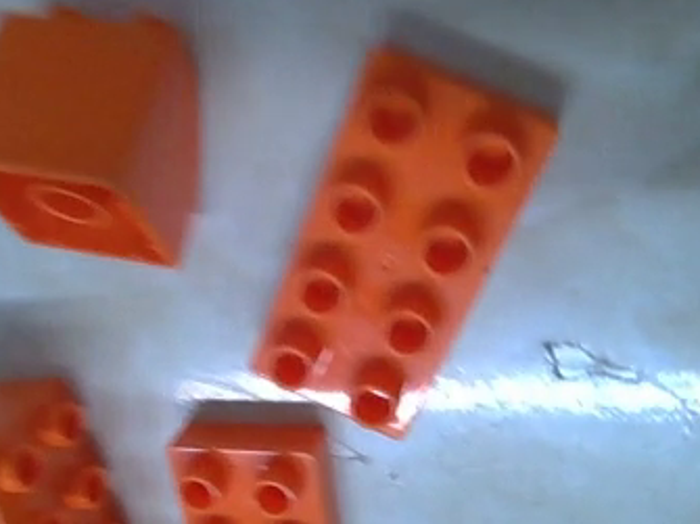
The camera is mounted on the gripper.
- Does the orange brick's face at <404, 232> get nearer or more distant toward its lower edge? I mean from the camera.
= more distant
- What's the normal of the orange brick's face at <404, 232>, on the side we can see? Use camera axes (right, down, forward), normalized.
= x=-0.24, y=0.33, z=-0.91
